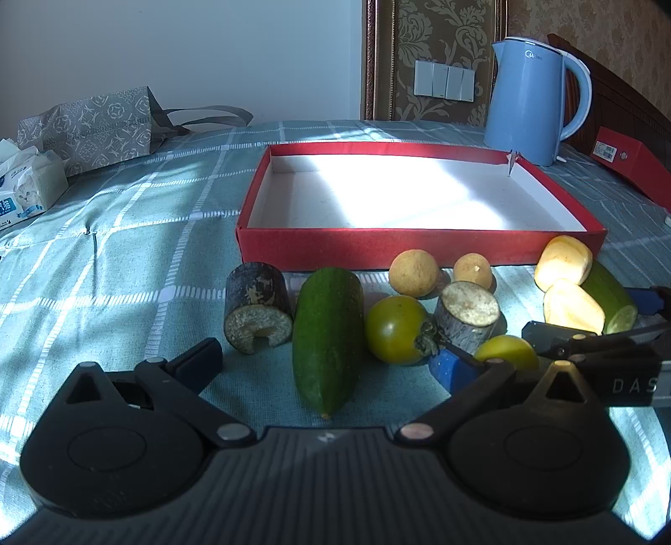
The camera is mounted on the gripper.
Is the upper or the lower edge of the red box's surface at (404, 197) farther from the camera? Upper.
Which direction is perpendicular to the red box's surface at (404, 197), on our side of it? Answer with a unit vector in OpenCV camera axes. (0.03, -0.73, -0.68)
